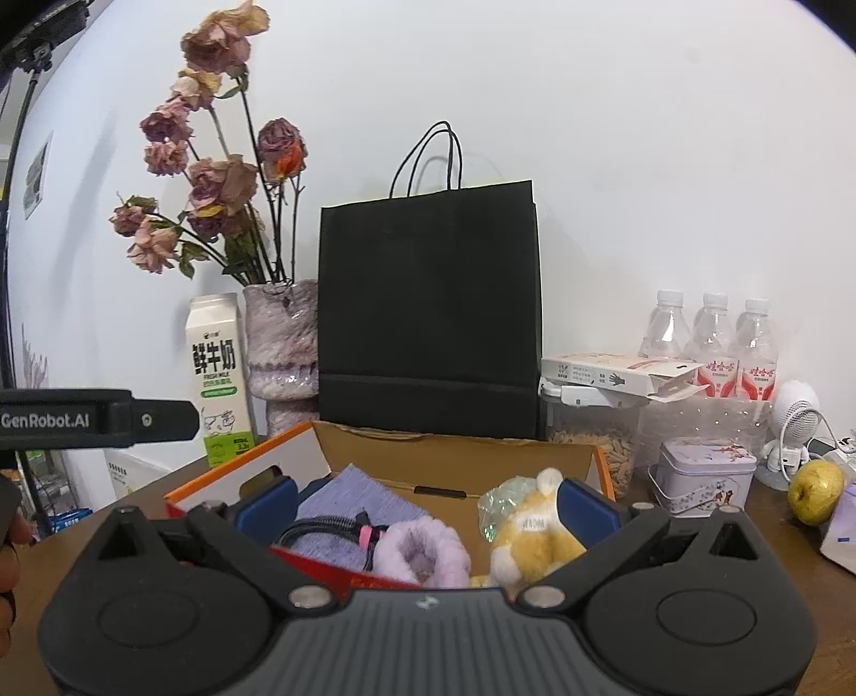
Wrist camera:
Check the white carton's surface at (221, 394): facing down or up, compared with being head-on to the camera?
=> down
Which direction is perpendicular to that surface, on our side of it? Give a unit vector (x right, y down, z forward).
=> [0.33, 0.10, -0.94]
